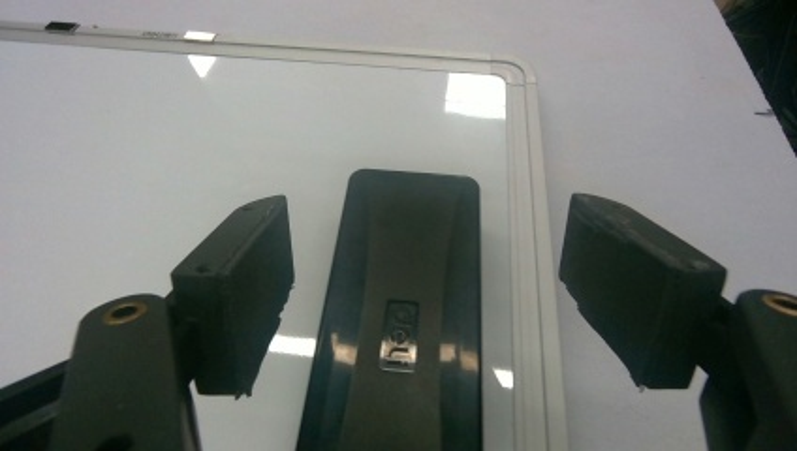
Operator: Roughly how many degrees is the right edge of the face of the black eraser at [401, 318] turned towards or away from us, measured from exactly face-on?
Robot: 1° towards.
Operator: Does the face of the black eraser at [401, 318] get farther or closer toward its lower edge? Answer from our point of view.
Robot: Closer.
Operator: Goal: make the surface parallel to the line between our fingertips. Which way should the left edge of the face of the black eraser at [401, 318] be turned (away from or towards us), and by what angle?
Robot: Turn it 1° towards us.
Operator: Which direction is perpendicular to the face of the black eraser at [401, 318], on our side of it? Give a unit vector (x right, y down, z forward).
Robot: [-0.01, -0.54, -0.84]
